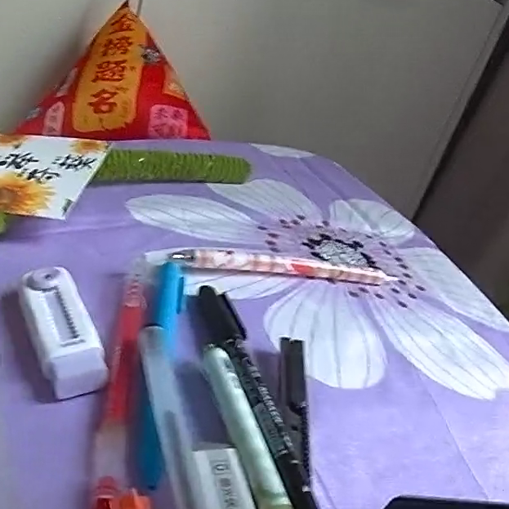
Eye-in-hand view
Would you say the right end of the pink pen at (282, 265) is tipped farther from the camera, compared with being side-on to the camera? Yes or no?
Yes
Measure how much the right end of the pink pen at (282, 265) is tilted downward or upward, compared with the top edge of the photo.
Downward by 6 degrees
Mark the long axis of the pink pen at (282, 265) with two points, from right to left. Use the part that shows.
(396, 281) and (168, 257)
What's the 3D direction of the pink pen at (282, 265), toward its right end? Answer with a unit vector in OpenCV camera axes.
(0.91, 0.09, 0.40)
